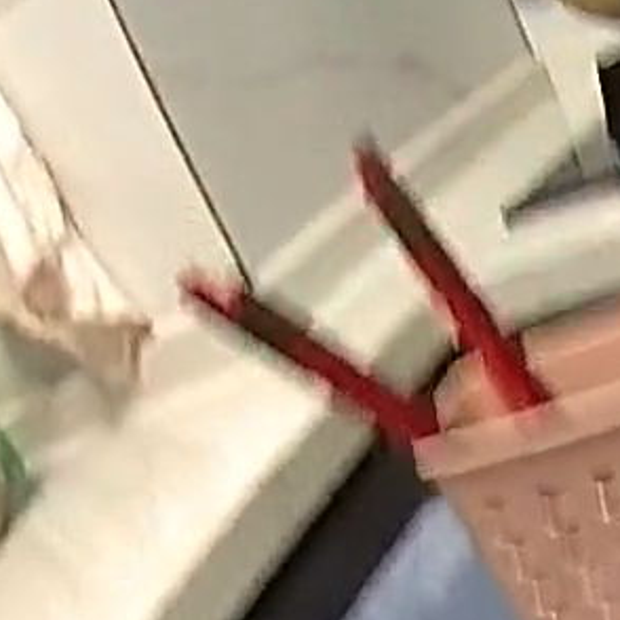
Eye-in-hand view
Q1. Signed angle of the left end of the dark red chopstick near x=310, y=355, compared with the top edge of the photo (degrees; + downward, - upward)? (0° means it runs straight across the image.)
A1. -34

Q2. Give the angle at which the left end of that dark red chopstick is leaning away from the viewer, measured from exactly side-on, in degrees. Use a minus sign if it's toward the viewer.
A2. -18

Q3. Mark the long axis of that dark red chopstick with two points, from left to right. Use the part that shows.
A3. x=188, y=271 and x=434, y=439

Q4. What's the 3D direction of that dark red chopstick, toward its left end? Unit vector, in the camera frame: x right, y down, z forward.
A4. (-0.79, -0.55, -0.29)

